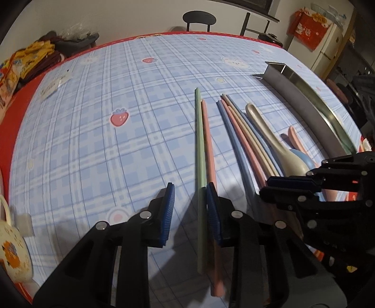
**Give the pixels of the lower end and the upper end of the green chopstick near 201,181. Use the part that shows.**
202,273 and 197,87

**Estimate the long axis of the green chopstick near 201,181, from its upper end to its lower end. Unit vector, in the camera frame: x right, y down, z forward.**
(-0.01, 0.88, -0.48)

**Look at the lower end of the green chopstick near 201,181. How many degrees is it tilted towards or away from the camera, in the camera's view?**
Towards the camera by 28 degrees.

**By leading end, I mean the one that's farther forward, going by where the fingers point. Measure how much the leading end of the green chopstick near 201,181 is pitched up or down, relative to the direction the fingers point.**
Up by 45 degrees.

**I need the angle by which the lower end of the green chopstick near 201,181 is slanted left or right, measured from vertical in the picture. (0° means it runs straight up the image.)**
Right by 1 degree.

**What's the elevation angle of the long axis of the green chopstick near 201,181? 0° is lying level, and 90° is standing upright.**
0 degrees.

